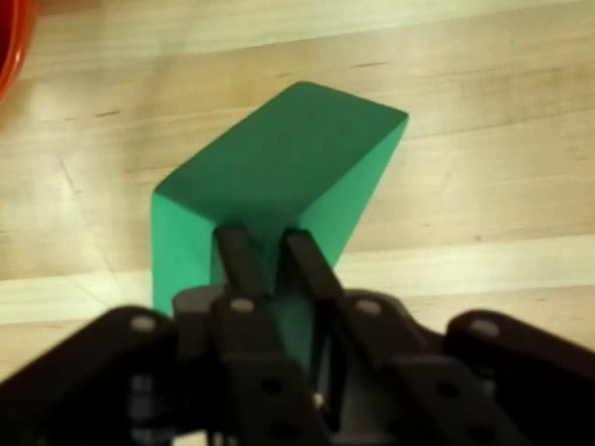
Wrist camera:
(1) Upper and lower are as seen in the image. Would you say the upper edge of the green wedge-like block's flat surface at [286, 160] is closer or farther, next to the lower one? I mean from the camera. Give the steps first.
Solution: Normal (right, down, forward): [0.11, -0.83, -0.54]
Result: Farther
